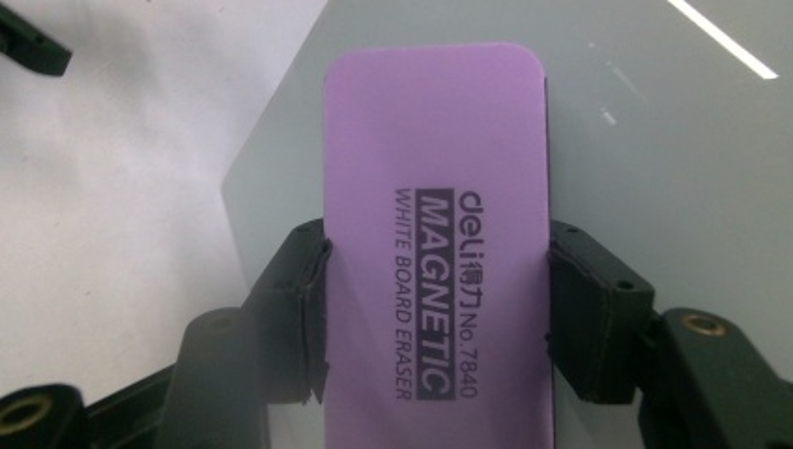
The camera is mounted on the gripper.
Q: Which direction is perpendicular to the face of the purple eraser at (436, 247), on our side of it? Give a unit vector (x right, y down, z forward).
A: (-0.14, -0.01, -0.99)
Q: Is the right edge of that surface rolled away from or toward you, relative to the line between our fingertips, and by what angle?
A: 8° toward me
